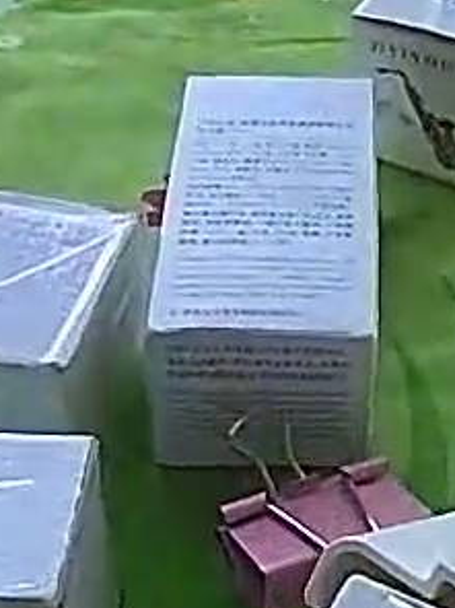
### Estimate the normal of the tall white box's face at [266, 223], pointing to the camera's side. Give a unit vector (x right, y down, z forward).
[-0.04, -0.72, -0.69]

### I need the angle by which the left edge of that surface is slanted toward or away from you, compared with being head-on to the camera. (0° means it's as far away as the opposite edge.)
away by 1°

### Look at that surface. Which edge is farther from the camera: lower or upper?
upper

